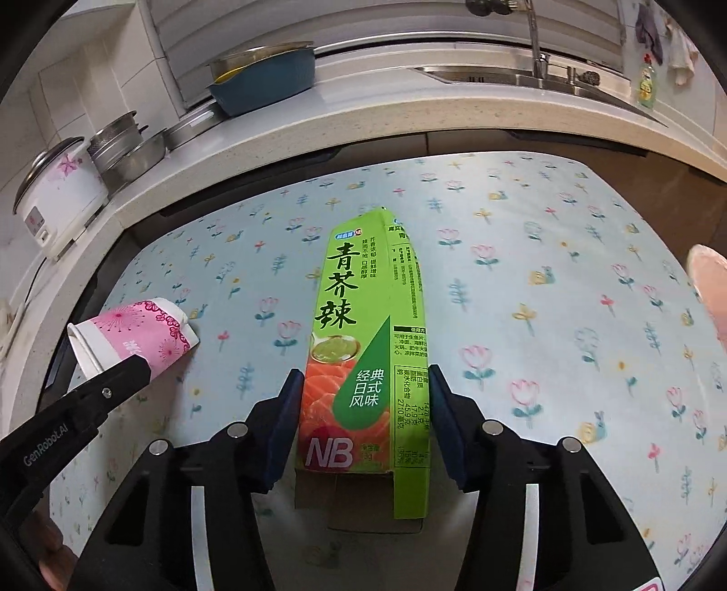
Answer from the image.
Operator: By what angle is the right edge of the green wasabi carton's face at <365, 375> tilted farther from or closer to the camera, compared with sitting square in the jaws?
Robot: Closer to the camera by 8°
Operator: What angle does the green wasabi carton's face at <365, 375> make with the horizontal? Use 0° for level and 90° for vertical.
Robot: 4°
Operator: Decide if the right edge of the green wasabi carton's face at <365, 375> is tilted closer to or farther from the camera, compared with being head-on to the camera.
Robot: Closer to the camera
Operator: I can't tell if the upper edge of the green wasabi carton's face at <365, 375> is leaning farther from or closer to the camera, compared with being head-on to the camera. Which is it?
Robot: Farther from the camera
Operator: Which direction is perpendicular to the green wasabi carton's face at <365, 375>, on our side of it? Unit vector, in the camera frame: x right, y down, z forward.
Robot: (-0.15, -0.67, -0.73)
